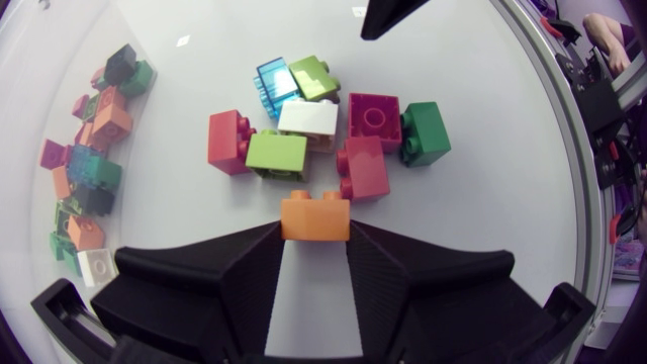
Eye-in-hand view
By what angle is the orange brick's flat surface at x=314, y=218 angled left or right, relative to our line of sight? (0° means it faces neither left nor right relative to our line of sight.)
2° left.

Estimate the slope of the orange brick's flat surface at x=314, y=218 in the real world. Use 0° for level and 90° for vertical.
6°.

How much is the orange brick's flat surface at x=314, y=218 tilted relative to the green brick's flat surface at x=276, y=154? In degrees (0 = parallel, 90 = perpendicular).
5°.

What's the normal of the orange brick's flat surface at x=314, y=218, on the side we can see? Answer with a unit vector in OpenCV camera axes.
[0.01, -0.11, -0.99]

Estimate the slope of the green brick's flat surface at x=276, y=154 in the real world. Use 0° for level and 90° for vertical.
1°.

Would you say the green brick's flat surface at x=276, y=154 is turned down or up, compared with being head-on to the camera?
Up.

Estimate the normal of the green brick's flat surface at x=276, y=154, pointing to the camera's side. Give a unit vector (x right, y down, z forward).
[-0.01, -0.19, -0.98]

